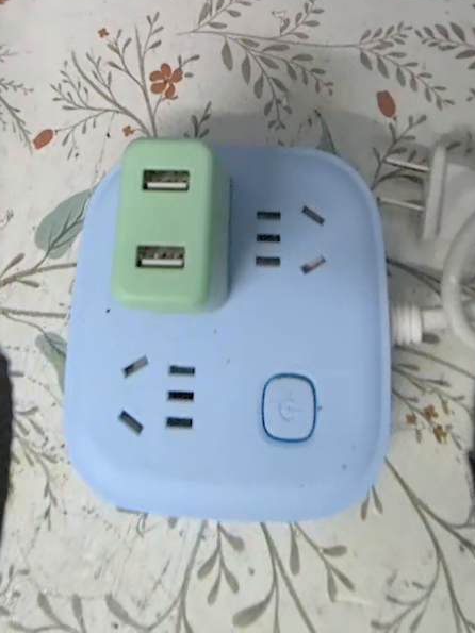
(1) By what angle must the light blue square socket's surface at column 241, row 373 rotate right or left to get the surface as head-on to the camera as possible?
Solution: turn it 5° right
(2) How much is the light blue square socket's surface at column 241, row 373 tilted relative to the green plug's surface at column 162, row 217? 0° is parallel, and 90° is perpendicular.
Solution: 3°
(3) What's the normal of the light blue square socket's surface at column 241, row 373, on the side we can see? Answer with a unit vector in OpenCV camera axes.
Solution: [-0.09, -0.03, -1.00]
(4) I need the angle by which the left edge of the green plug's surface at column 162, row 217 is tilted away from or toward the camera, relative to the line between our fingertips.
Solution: 3° away from the camera
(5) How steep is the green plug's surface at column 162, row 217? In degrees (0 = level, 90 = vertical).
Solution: 3°
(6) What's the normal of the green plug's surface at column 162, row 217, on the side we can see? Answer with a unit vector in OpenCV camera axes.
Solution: [-0.05, 0.02, -1.00]
